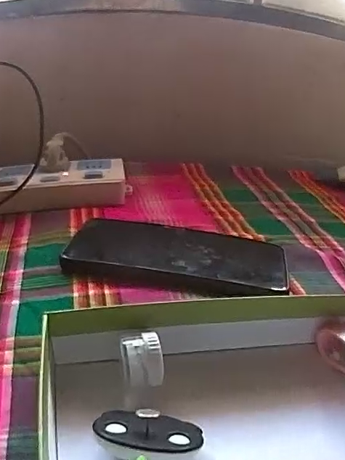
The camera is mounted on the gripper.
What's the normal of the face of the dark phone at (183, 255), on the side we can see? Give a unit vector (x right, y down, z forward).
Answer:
x=0.08, y=-0.90, z=-0.43
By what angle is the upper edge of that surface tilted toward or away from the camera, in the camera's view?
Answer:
62° away
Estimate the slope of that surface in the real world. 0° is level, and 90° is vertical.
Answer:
1°
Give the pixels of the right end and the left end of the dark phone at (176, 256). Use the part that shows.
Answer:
(290, 276) and (62, 242)
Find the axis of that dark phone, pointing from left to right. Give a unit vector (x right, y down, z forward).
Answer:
x=0.98, y=0.14, z=-0.12
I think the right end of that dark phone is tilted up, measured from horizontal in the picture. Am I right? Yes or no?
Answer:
No
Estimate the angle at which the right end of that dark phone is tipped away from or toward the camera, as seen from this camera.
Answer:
6° toward
